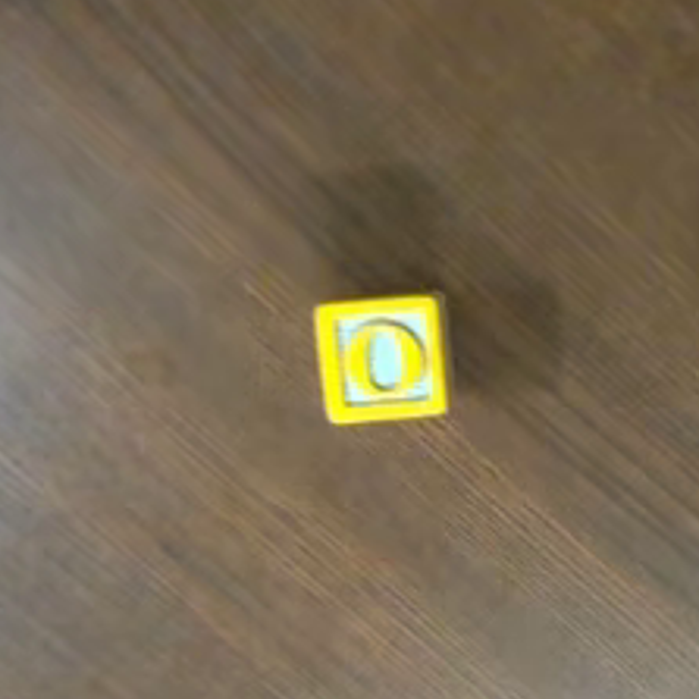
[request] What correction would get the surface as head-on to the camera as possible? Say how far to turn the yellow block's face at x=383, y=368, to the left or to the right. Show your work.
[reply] Normal (right, down, forward): [-0.16, 0.10, -0.98]
Result: Turn it 7° right
